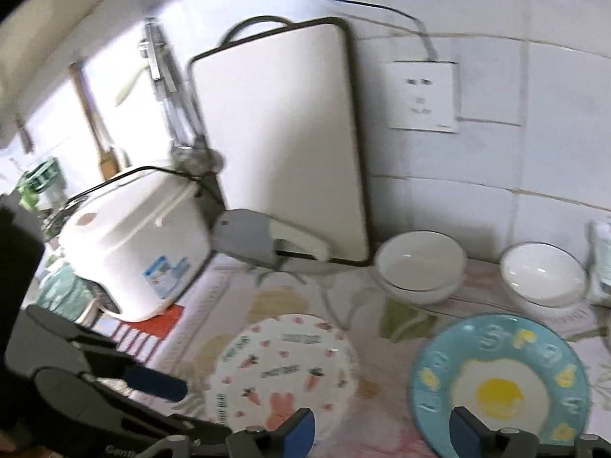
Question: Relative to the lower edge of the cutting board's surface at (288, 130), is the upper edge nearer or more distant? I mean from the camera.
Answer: nearer

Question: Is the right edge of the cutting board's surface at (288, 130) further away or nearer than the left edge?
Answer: nearer

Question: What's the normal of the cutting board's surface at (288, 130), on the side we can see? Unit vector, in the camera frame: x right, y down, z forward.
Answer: [-0.50, 0.49, -0.72]

